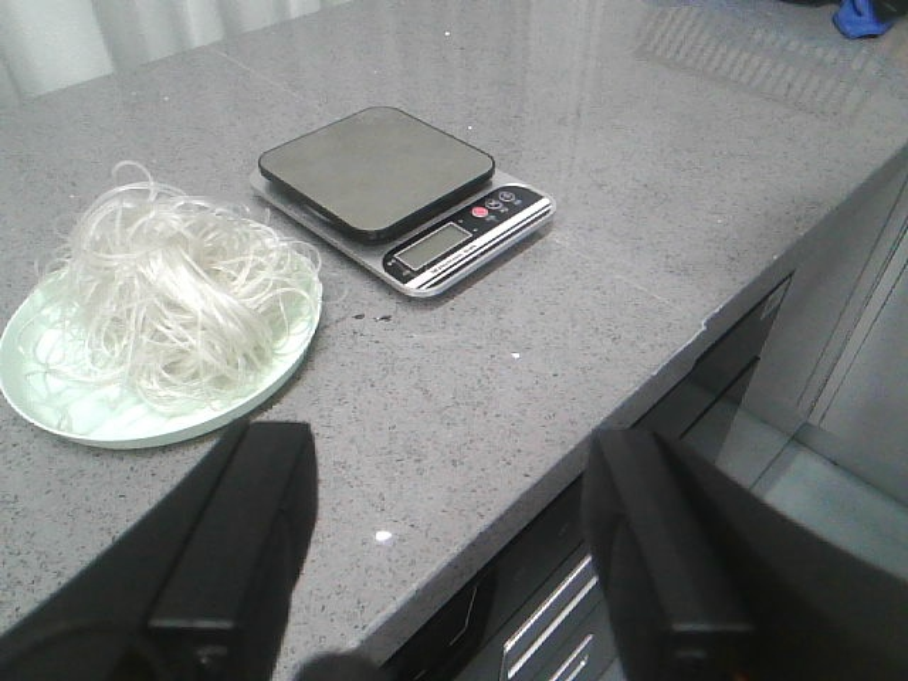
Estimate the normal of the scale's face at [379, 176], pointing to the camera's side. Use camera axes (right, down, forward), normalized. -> (0.01, -0.70, -0.71)
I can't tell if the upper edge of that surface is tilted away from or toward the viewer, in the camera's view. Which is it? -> Away
